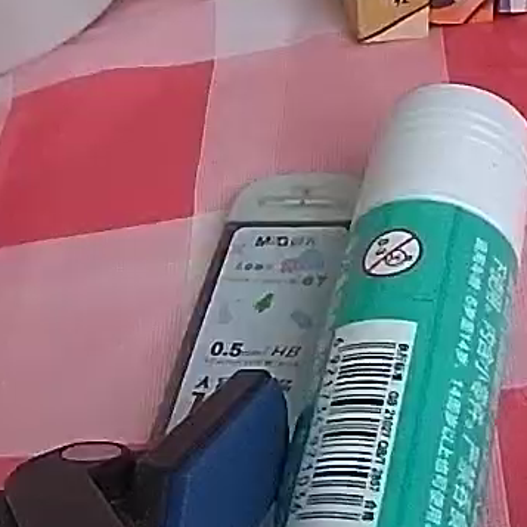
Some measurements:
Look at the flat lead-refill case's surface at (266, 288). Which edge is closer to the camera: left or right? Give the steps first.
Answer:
Normal (right, down, forward): x=-0.28, y=-0.68, z=-0.68
Result: right
